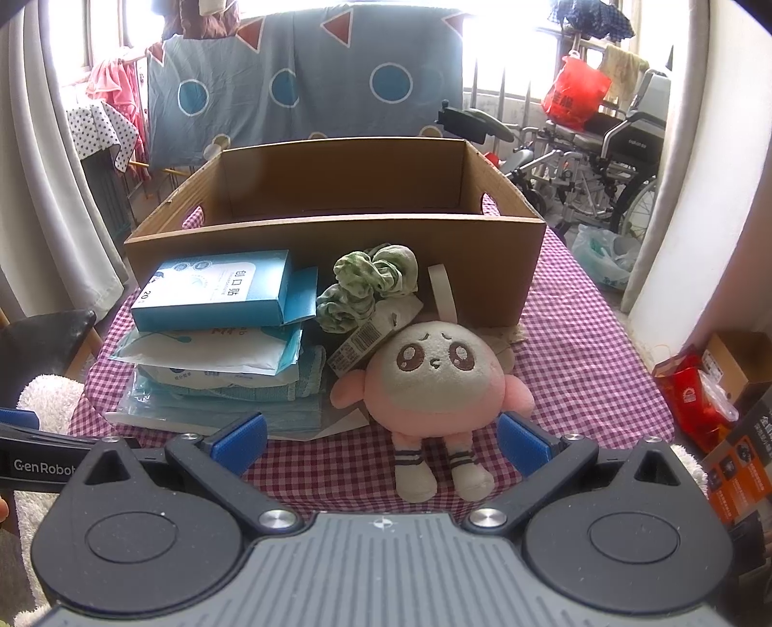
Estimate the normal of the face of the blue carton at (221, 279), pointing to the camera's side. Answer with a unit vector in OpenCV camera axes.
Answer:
(0.04, -0.78, -0.63)
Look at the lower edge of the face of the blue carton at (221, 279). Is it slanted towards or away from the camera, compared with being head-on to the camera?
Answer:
Towards.
